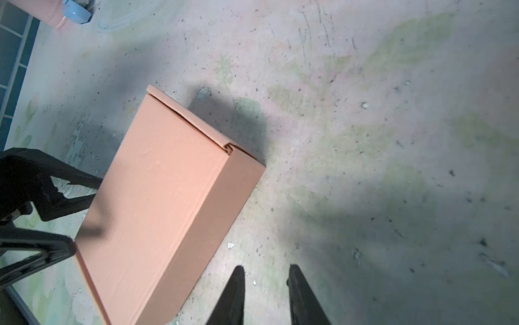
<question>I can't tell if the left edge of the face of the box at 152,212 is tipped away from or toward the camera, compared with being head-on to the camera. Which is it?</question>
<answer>away</answer>
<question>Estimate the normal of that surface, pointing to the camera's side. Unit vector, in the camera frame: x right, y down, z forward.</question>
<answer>[-0.42, -0.19, -0.89]</answer>
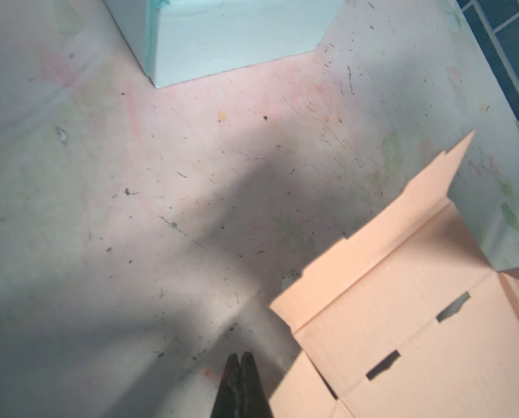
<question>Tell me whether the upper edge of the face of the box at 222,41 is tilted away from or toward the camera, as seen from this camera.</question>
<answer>toward</answer>
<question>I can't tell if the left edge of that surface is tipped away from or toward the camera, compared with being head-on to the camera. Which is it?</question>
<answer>toward</answer>
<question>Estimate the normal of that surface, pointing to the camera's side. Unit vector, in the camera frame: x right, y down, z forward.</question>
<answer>[0.54, 0.84, -0.06]</answer>
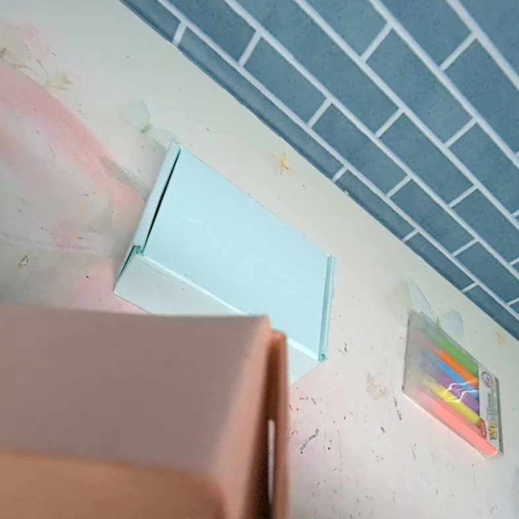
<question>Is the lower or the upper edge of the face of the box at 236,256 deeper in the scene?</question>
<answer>upper</answer>
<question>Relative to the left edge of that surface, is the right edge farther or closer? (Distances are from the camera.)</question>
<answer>farther</answer>
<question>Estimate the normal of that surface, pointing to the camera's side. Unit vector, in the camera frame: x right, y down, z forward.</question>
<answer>[0.56, -0.53, -0.64]</answer>
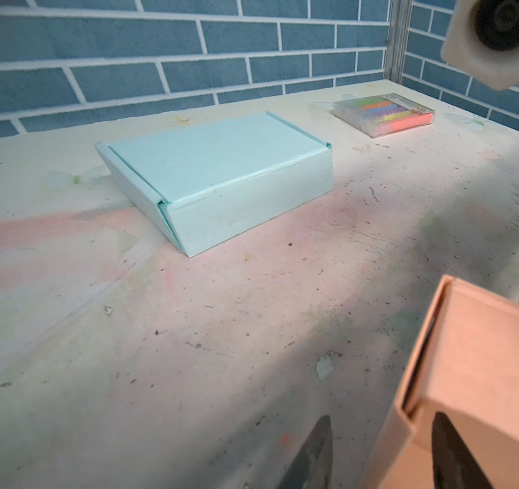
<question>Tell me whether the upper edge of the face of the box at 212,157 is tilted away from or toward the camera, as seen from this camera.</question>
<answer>away</answer>
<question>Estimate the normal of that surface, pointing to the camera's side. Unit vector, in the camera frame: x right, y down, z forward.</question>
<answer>[-0.15, -0.75, -0.64]</answer>
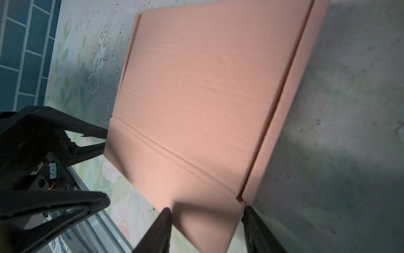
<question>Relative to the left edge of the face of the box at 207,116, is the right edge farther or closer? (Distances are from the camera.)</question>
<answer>closer</answer>
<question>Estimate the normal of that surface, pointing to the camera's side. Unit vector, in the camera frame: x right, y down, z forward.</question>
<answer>[-0.52, -0.12, -0.85]</answer>
